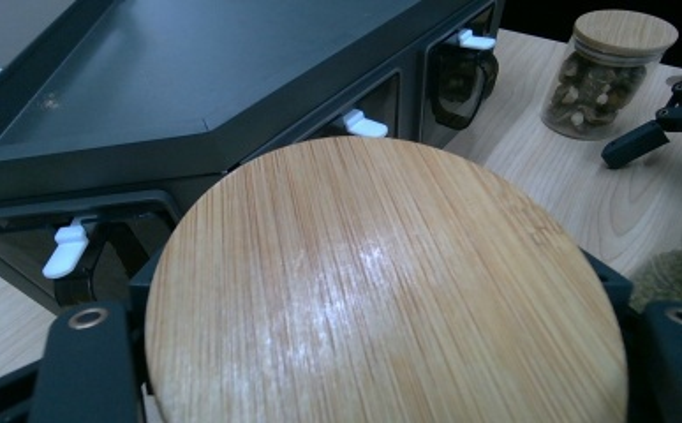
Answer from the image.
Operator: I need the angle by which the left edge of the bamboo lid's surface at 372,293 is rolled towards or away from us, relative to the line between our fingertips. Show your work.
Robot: Normal (right, down, forward): (0.01, -0.67, -0.75)
Line between the fingertips: (1.00, 0.00, 0.07)
Result: away from us by 2 degrees
